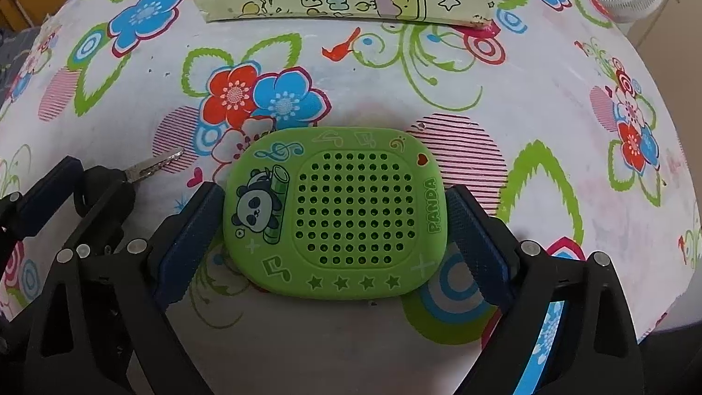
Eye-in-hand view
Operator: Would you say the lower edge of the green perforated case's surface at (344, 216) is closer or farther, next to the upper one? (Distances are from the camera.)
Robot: Closer
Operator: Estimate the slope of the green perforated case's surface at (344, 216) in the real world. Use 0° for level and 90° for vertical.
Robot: 2 degrees
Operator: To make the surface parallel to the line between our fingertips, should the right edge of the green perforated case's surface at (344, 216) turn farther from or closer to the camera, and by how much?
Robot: 0 degrees
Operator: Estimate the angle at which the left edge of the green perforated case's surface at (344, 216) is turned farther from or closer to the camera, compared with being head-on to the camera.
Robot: 2 degrees closer to the camera
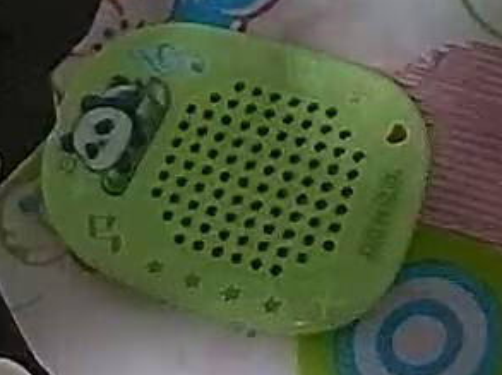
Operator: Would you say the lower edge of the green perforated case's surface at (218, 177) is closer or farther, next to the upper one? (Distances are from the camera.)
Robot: Closer
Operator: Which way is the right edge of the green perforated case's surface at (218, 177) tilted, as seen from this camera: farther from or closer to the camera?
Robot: Closer to the camera
